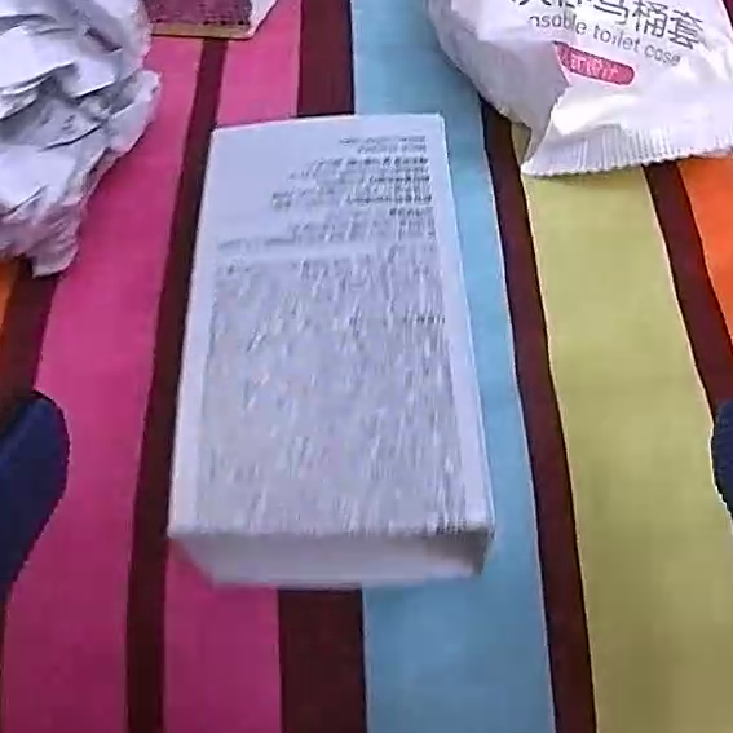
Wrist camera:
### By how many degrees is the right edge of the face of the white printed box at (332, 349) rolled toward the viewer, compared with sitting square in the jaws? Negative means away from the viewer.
2

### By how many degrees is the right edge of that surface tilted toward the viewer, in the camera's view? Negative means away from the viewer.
6

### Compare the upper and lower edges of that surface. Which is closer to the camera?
Lower

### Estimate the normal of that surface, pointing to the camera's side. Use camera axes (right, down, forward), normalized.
(-0.05, -0.47, -0.88)

